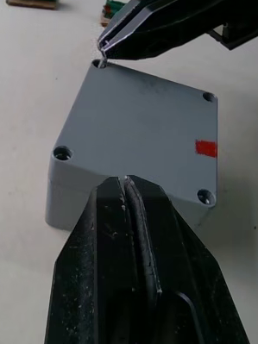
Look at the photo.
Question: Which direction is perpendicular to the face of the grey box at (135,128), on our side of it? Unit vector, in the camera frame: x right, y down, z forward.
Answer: x=0.24, y=-0.56, z=-0.79

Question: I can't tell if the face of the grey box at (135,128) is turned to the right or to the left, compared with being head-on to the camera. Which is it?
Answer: to the right

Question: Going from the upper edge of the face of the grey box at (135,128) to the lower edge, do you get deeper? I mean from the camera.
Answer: no

